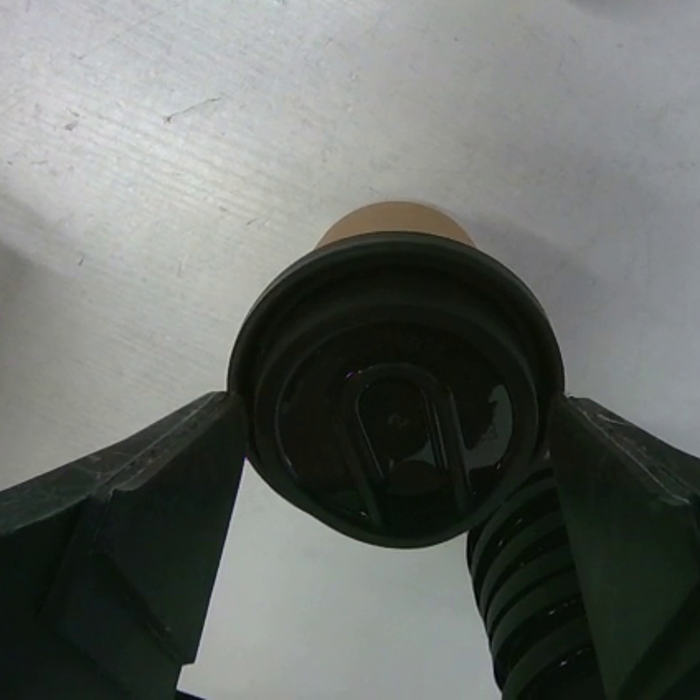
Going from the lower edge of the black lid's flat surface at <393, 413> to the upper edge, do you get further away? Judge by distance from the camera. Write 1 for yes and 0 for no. 0
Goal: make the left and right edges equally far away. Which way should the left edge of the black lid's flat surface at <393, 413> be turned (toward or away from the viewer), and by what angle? Turn it 2° toward the viewer
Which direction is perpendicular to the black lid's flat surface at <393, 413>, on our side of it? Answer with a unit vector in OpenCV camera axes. x=-0.09, y=0.48, z=-0.87
